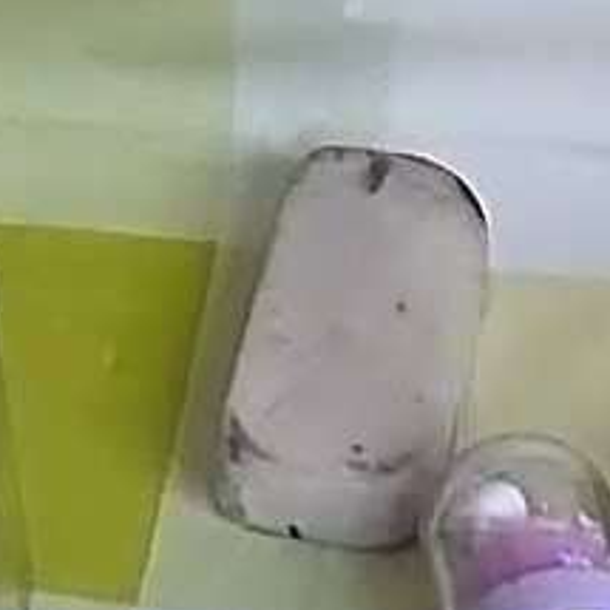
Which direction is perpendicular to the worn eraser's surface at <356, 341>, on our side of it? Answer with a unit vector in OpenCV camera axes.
(0.01, -0.68, -0.73)
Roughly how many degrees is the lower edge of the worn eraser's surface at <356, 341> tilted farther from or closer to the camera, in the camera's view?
42 degrees closer to the camera.
